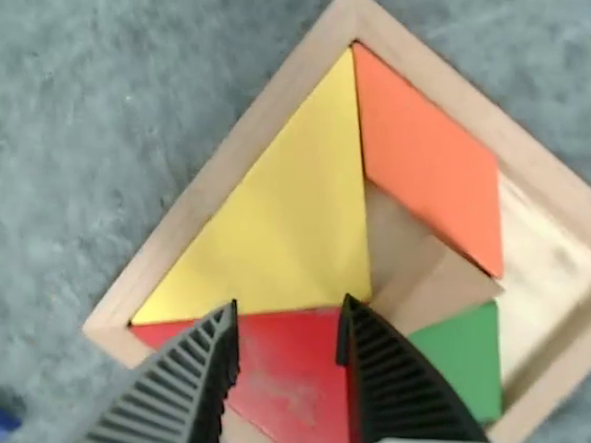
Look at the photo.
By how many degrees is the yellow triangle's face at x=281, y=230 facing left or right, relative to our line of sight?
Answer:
4 deg left.
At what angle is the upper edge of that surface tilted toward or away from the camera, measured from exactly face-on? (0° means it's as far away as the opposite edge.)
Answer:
8 deg toward.
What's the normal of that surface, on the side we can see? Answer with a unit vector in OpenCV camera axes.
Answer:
[-0.03, 0.11, -0.99]
